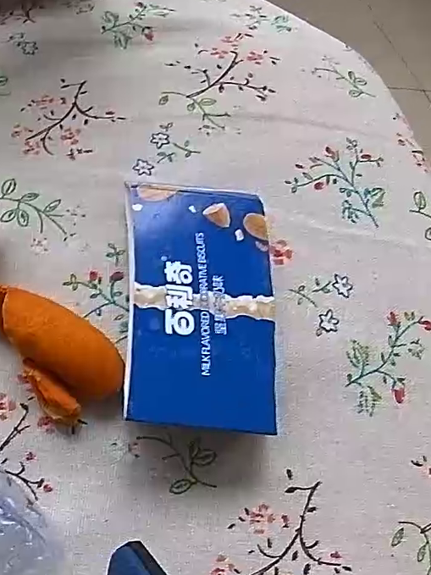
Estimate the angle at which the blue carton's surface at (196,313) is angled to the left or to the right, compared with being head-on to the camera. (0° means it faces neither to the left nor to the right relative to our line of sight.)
14 deg to the right
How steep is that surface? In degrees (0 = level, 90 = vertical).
9 deg
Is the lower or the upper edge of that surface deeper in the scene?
The upper edge
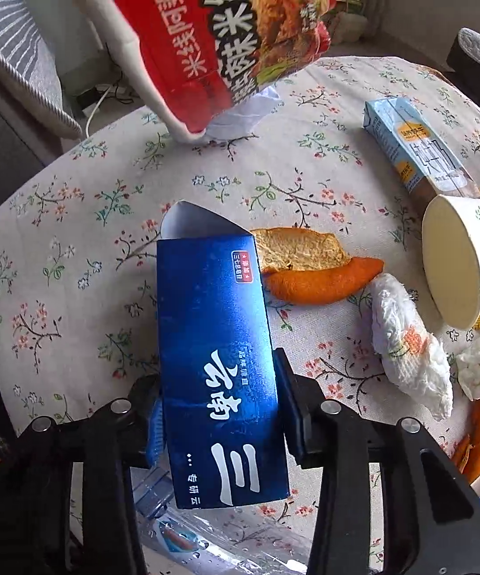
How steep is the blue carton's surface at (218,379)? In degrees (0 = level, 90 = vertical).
8 deg
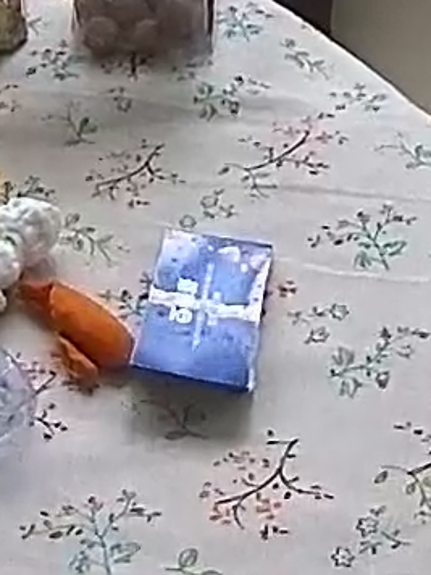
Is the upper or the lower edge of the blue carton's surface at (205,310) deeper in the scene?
The upper edge
